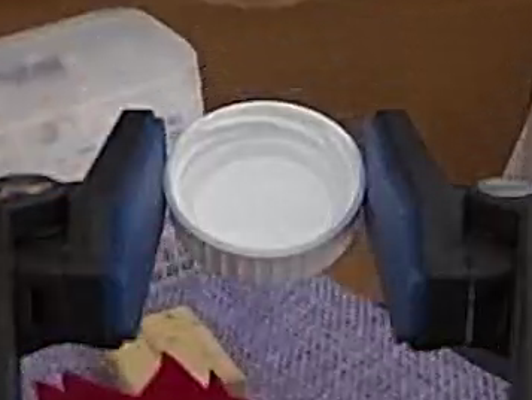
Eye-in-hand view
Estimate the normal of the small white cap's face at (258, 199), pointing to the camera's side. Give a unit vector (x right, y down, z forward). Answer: [-0.07, -0.44, -0.89]
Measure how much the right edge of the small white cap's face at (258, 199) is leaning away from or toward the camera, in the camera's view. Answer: Toward the camera by 5°
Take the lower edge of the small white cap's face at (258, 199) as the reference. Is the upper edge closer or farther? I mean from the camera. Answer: Farther
